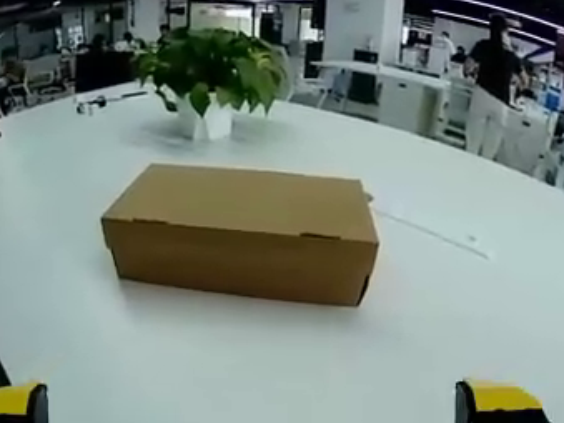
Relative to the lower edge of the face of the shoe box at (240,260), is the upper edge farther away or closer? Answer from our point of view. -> Closer.
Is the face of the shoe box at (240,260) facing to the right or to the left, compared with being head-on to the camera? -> Left.
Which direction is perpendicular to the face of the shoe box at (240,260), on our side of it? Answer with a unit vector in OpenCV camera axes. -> (-0.07, 0.52, -0.85)
